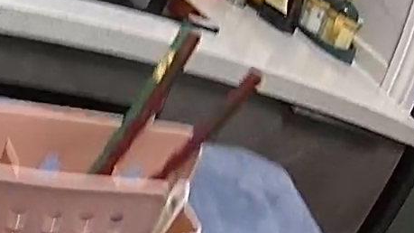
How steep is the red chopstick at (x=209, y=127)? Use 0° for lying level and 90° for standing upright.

65°

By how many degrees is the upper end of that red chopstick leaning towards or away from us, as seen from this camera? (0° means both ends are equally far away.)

7° towards

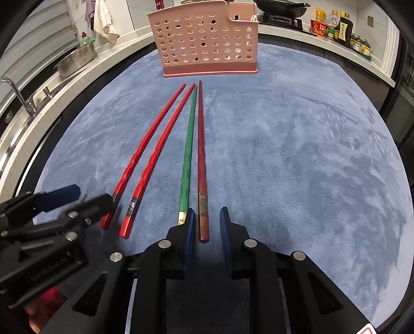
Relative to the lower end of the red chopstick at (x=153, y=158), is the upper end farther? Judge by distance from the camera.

yes

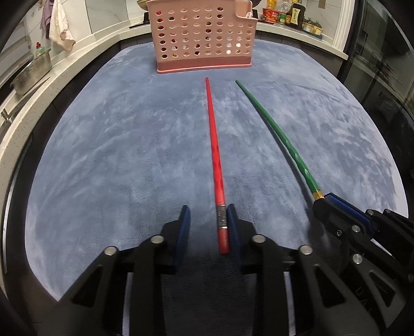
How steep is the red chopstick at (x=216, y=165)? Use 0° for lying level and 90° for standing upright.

0°

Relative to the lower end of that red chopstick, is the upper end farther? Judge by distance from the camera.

yes

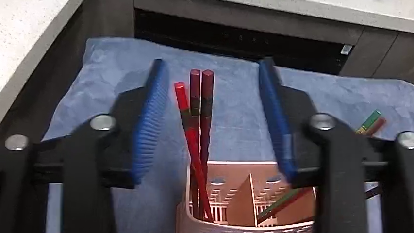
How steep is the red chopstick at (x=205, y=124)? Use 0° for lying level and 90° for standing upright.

69°

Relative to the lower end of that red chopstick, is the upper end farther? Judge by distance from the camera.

no

